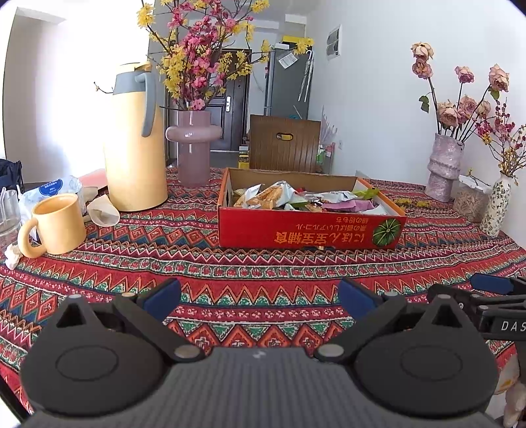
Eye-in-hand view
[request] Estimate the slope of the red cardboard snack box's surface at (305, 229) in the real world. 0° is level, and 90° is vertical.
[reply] 86 degrees
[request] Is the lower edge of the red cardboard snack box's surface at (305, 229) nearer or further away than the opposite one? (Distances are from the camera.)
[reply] further away
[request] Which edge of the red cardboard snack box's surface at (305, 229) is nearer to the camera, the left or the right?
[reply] the left edge
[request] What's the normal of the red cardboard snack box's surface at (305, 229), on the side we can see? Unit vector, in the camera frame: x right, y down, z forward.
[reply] x=0.07, y=0.48, z=-0.87
